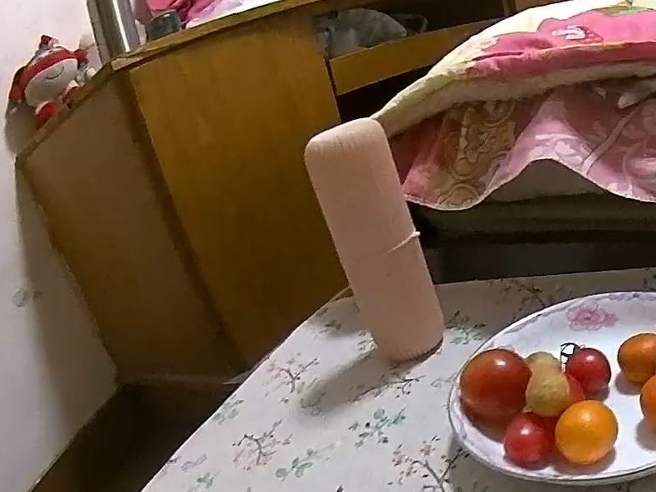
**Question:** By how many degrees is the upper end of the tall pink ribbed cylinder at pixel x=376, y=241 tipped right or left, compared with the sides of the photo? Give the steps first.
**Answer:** Ends: upper x=339, y=124; lower x=417, y=359
Result: 19° left.

